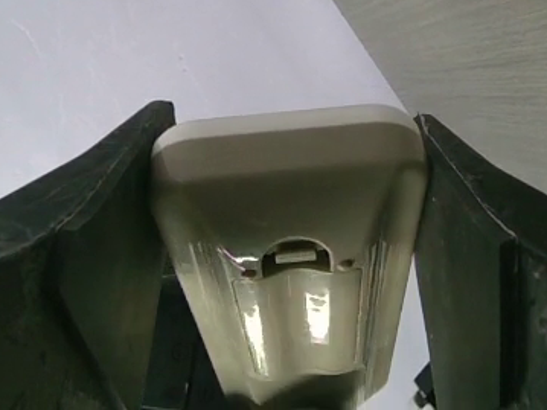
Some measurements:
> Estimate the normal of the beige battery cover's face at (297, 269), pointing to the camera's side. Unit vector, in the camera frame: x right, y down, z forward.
(-0.02, 0.77, -0.63)
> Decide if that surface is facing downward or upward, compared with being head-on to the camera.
downward
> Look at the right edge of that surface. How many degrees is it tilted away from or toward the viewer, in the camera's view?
0°
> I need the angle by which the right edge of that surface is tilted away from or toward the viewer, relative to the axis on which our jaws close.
1° away from the viewer
